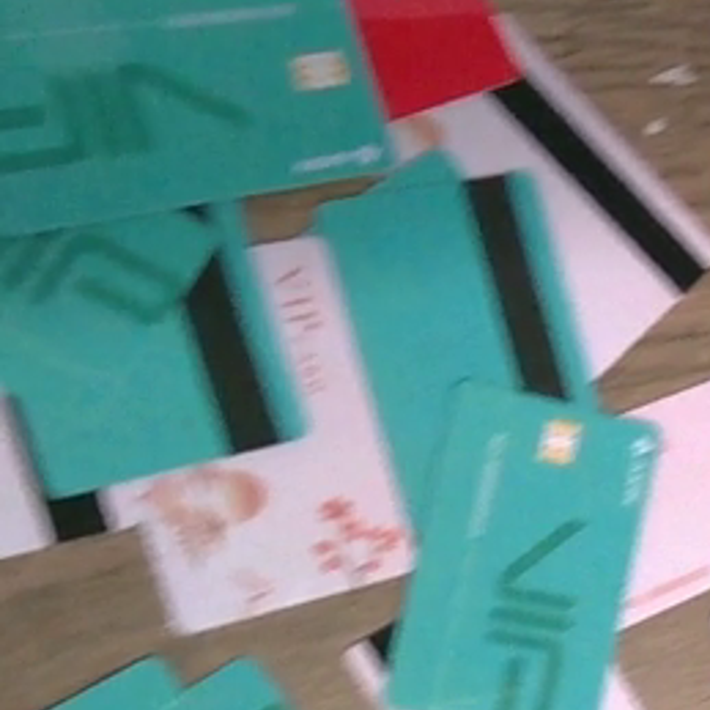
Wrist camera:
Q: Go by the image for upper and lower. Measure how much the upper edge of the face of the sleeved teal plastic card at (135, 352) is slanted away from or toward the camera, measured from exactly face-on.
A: 7° away.
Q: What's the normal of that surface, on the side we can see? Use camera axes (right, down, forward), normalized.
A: [-0.04, -0.13, -0.99]
